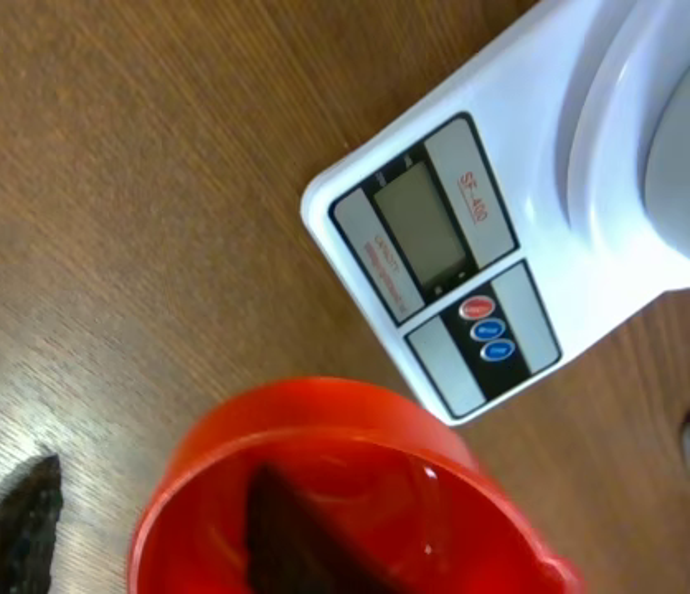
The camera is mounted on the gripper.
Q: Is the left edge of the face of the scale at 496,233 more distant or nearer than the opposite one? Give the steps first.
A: Normal (right, down, forward): (0.43, 0.48, -0.76)
Result: nearer
